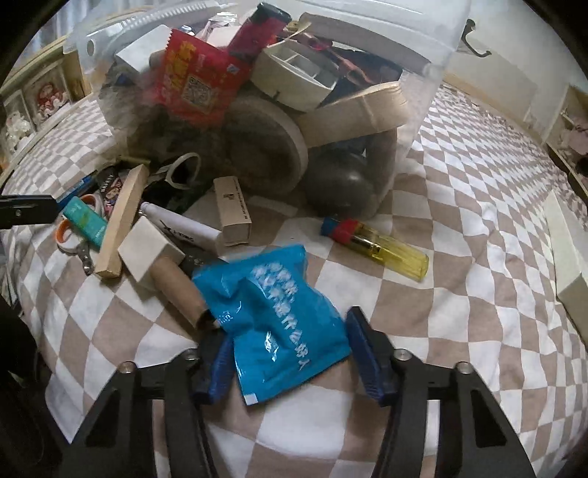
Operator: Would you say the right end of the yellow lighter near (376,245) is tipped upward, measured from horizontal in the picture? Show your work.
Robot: Ends: right (427,272); left (323,220)
Result: nope
